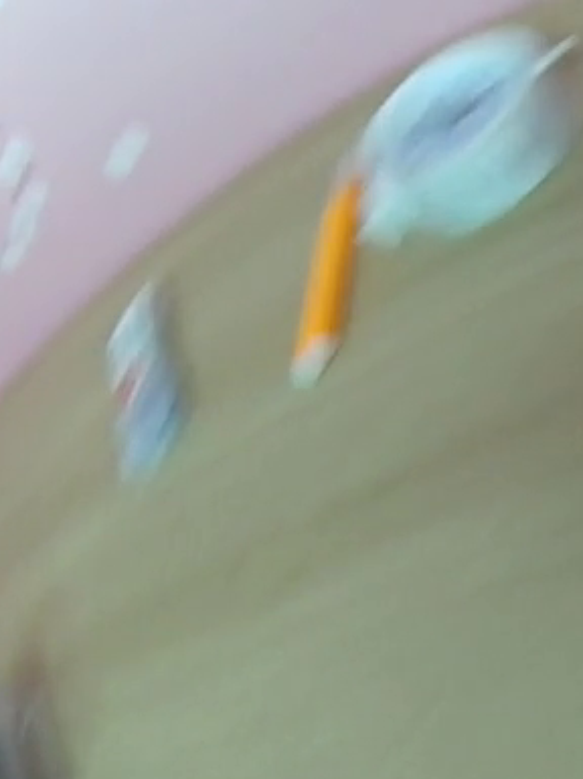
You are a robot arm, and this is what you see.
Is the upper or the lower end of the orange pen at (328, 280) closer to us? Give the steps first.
Ends: lower (311, 388); upper (350, 174)
Axis, upper to lower (right, down, forward): (-0.10, 0.89, -0.45)
Result: the lower end

